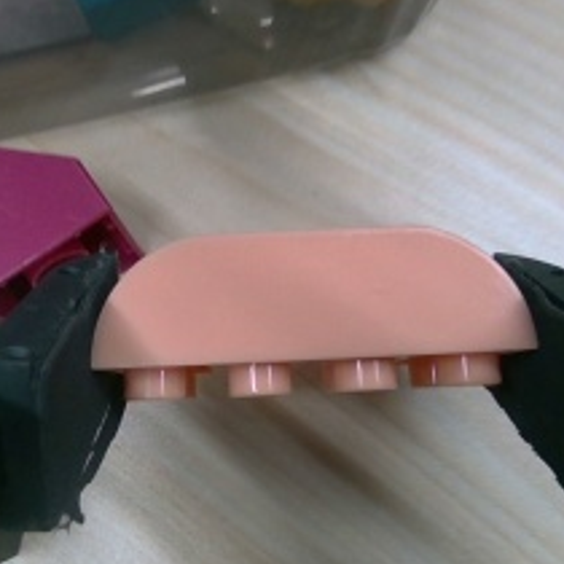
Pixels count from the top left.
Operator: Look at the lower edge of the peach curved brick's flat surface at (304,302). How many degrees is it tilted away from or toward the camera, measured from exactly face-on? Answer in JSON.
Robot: {"direction": "toward", "degrees": 7}
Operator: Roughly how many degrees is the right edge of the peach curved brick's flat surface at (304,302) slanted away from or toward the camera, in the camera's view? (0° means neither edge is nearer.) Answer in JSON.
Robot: {"direction": "away", "degrees": 3}
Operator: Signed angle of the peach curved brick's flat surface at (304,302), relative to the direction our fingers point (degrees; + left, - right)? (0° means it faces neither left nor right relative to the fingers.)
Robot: 2
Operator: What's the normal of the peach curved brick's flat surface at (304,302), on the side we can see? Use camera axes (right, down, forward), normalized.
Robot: x=0.02, y=-0.15, z=-0.99
